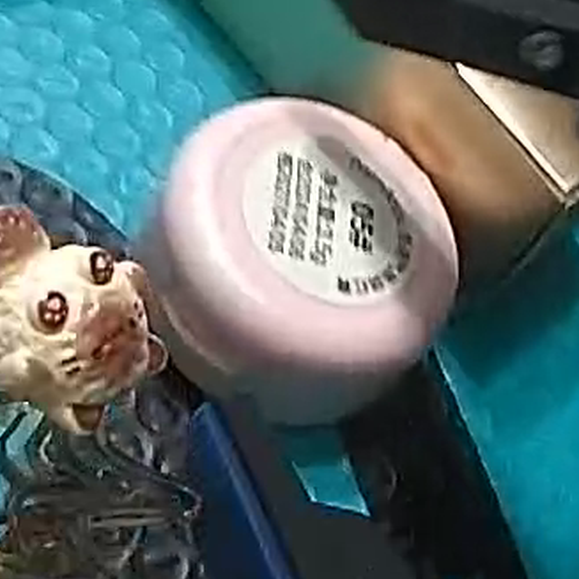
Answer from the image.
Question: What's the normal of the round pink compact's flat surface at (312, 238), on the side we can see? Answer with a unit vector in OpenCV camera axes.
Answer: [0.38, -0.48, -0.79]

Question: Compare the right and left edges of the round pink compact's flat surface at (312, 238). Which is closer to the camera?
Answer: Left.

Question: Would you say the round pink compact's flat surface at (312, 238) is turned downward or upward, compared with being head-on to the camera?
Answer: Up.

